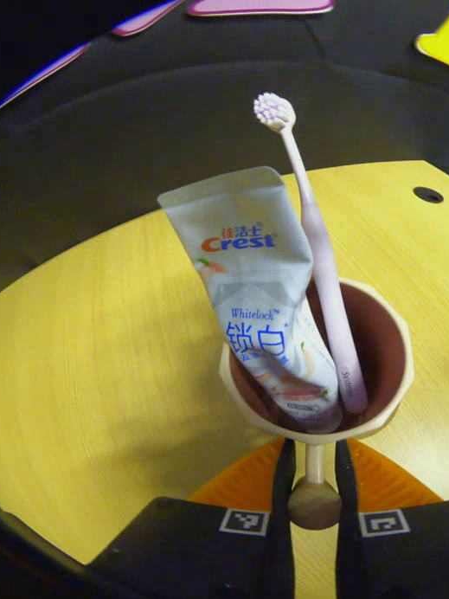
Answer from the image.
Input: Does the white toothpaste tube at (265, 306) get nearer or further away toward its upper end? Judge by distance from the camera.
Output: Nearer.
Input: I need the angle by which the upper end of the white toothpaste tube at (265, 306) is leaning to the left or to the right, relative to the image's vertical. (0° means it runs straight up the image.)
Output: 22° to the left.
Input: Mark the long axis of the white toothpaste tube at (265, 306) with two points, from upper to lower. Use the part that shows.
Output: (218, 174) and (321, 434)
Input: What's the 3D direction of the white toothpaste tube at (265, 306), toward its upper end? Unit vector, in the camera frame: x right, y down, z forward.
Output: (-0.36, -0.87, -0.34)
